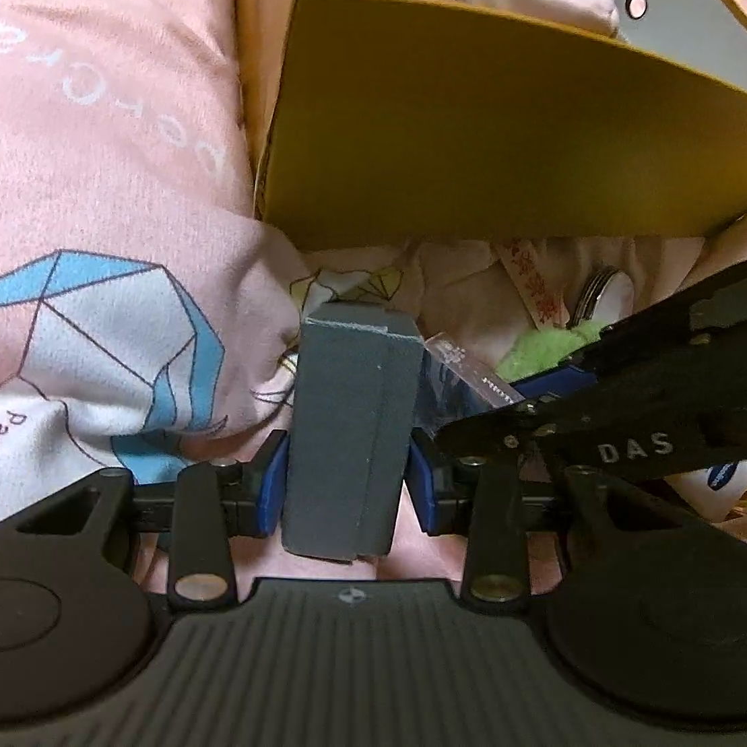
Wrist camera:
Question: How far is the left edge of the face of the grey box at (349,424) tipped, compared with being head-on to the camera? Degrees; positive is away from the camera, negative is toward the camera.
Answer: 2

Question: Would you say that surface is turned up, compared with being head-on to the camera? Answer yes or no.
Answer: No

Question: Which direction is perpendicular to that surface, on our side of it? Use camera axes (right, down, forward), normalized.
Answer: x=0.01, y=0.11, z=-0.99

